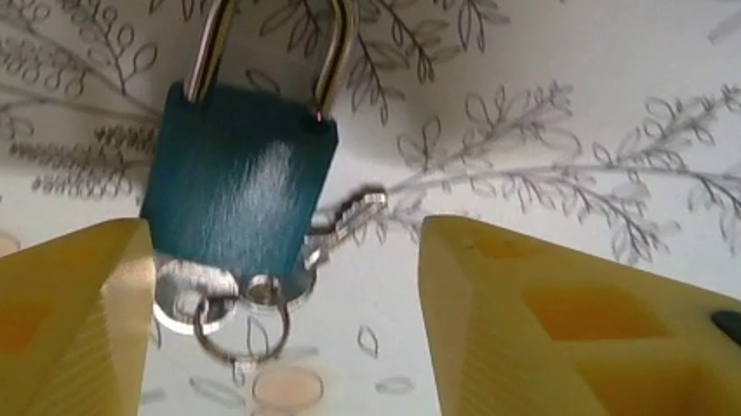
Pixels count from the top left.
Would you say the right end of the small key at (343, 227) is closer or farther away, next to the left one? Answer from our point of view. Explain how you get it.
Ends: right (384, 190); left (302, 265)
Axis, left to right (right, down, forward): x=0.70, y=-0.62, z=-0.36
Result: Closer

